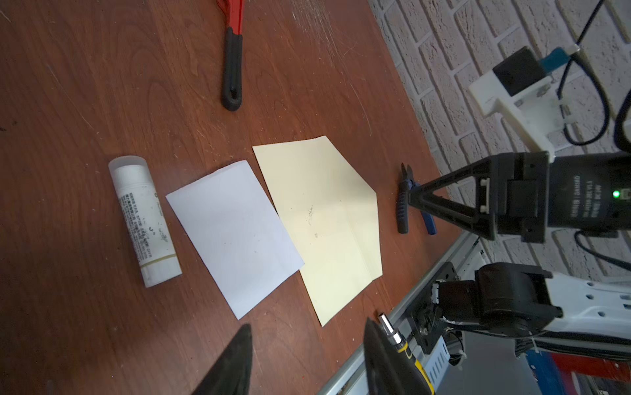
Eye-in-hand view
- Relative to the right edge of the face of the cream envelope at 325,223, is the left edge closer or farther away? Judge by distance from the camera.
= closer
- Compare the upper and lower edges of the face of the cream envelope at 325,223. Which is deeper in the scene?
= the upper edge
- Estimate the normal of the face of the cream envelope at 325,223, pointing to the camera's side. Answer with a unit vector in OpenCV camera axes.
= (0.59, -0.31, -0.75)
